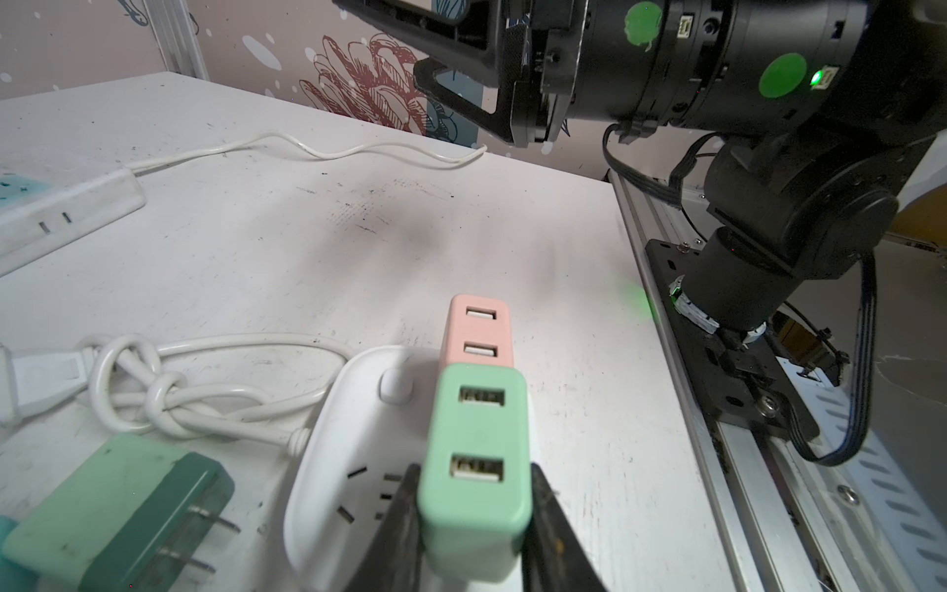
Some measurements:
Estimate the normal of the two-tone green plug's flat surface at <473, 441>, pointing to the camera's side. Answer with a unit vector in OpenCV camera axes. (0.04, -0.71, -0.70)
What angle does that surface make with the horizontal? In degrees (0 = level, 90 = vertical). 8°
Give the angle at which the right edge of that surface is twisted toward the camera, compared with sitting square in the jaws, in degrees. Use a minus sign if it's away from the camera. -2
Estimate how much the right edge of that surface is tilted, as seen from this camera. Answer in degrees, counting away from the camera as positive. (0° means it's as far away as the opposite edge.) 3
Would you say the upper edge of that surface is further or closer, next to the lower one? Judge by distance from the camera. further
